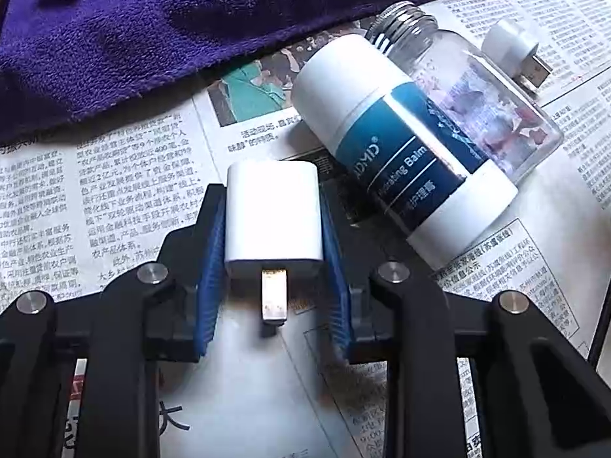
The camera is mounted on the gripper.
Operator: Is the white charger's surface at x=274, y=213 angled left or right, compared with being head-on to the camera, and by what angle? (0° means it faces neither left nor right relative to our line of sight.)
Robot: right by 5°
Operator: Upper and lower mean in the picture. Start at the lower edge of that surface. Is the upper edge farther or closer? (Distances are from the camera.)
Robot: farther
